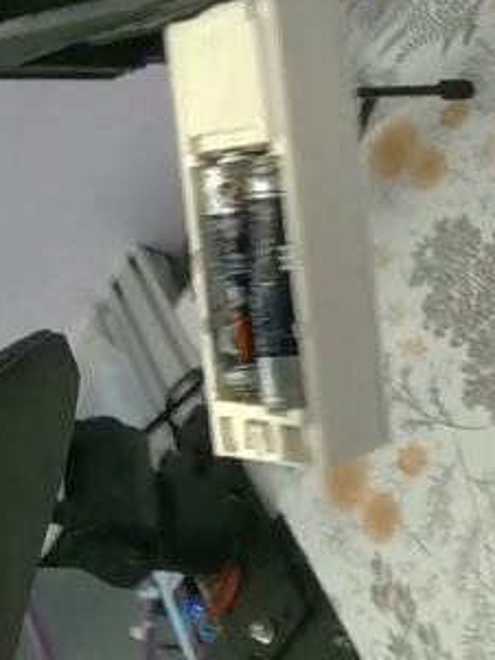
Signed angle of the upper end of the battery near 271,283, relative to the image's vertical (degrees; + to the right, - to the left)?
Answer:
-6
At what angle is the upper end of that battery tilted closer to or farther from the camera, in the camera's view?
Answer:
6 degrees closer
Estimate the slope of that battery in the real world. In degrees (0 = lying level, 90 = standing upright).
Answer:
24 degrees
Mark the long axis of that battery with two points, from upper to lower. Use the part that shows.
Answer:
259,159 and 283,409
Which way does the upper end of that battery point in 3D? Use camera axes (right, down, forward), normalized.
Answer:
[-0.10, -0.98, -0.15]
